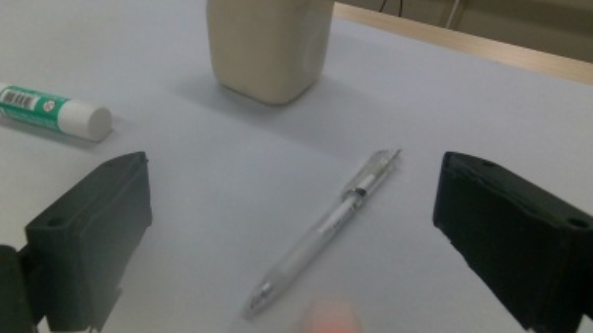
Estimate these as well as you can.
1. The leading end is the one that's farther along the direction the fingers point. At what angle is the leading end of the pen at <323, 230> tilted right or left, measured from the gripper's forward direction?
46° right
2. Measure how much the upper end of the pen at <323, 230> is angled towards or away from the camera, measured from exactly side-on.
32° away from the camera
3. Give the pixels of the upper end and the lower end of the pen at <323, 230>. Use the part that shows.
<395, 146> and <247, 318>
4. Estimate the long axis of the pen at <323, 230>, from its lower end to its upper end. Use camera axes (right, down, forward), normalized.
(0.61, -0.57, 0.55)
